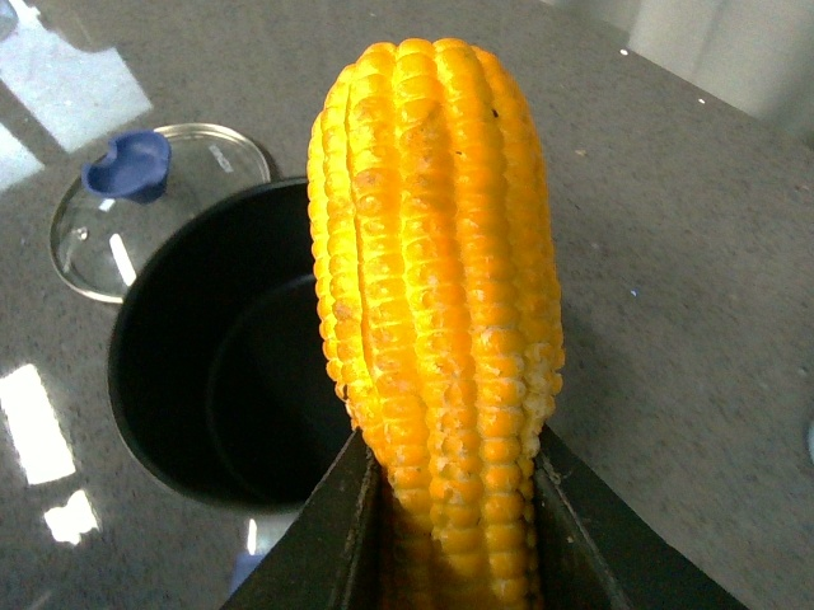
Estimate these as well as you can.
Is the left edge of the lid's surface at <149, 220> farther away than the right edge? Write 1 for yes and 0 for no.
1

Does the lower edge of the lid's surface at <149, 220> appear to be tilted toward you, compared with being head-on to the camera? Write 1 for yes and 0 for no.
1

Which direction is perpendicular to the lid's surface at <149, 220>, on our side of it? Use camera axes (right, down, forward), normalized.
(-0.09, -0.49, -0.86)

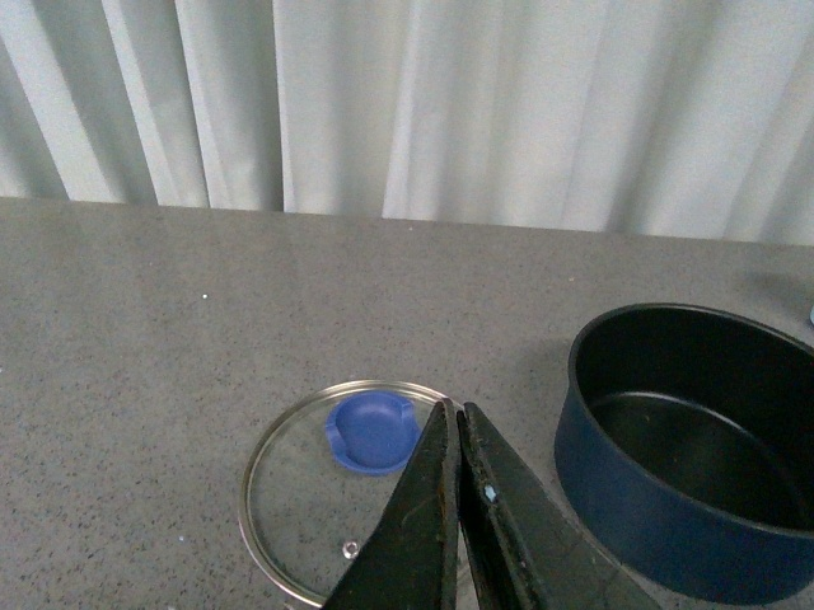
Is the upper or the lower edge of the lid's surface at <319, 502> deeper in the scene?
the upper edge

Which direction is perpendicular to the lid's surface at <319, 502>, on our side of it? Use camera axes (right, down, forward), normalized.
(0.03, -0.83, -0.55)

